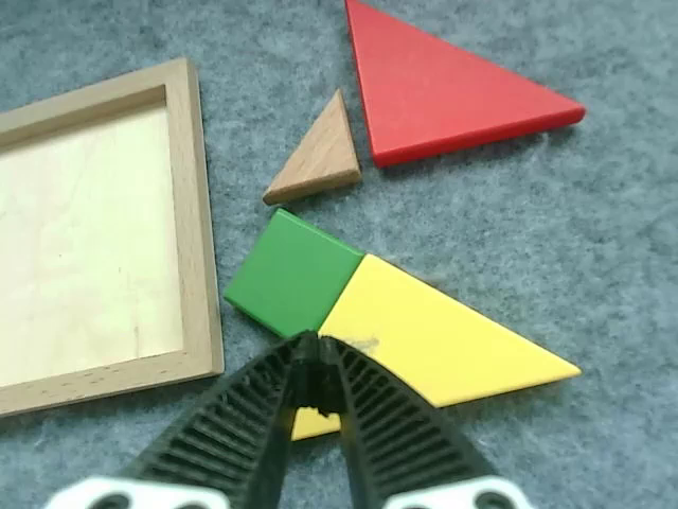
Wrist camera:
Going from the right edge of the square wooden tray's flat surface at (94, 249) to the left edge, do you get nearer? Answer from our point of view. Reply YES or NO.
NO
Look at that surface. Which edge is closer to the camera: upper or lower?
The lower edge.
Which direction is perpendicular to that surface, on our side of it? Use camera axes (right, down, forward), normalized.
[-0.23, -0.27, -0.94]
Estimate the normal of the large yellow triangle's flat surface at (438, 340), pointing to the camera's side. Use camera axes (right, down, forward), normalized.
[-0.22, -0.26, -0.94]
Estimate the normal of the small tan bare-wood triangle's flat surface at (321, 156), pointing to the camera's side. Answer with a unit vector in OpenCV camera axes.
[-0.22, -0.34, -0.91]
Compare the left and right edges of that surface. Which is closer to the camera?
The right edge.
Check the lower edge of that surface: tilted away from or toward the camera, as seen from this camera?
Toward the camera.
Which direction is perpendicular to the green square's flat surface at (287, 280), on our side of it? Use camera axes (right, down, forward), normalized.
[-0.24, -0.28, -0.93]
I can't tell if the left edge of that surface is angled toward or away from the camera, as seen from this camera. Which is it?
Away from the camera.
